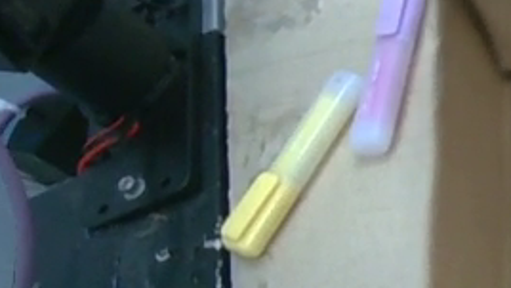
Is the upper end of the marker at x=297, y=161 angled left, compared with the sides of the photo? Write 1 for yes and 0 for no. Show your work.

Ends: upper x=358, y=74; lower x=234, y=252
Result: 0

